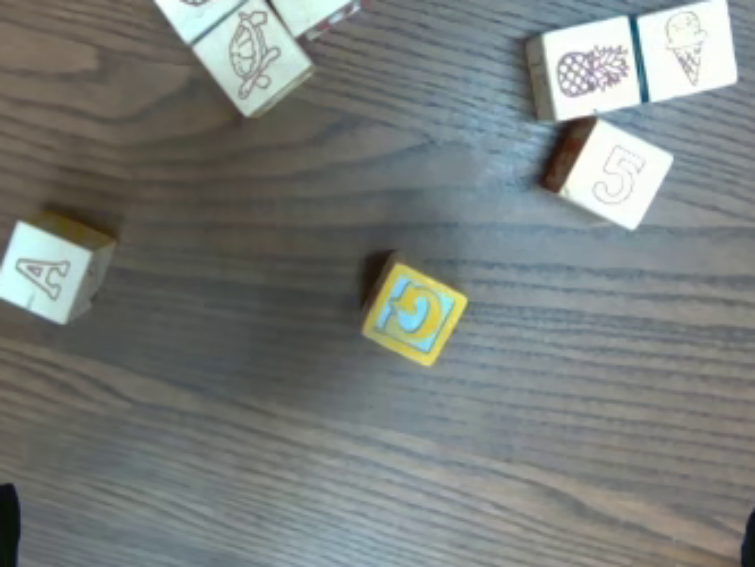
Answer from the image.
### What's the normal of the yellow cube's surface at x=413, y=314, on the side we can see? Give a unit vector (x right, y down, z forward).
[0.00, 0.21, -0.98]

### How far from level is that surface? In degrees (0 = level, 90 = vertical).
1 degree

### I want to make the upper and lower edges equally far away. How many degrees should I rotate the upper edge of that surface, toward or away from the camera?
Turn it 15 degrees away from the camera

